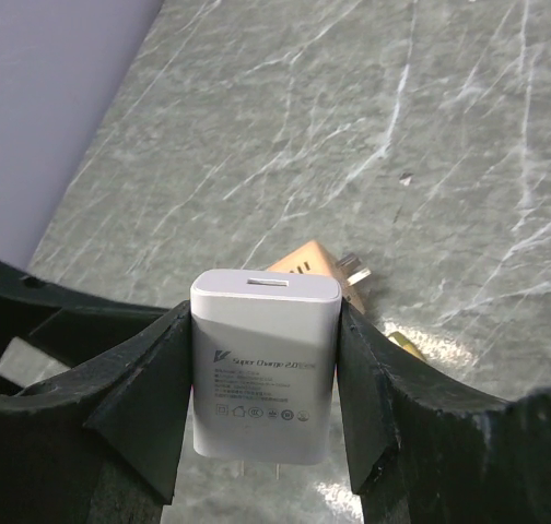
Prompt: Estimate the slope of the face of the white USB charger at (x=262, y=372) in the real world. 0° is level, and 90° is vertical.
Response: 45°.

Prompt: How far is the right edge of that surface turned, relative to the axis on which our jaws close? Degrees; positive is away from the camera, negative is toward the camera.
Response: -1

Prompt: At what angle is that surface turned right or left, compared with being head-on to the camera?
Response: Left by 5°.

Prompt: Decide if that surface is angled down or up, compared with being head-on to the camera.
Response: Down.

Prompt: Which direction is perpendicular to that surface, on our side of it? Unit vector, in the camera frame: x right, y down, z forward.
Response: (-0.05, 0.25, -0.97)

